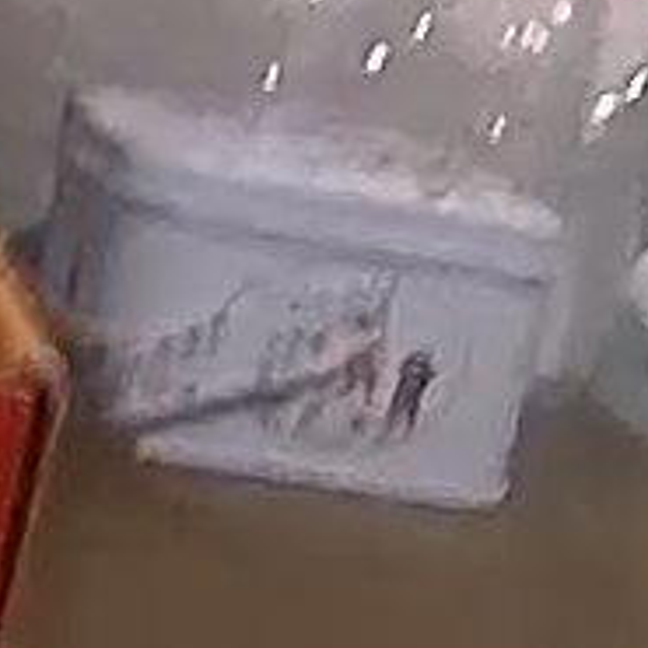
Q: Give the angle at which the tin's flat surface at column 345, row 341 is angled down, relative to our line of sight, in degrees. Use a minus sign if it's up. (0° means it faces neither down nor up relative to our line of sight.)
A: 15
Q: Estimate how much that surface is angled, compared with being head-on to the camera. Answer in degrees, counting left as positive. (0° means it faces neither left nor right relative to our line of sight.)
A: -23
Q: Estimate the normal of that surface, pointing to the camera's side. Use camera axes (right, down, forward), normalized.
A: [0.38, 0.23, -0.90]
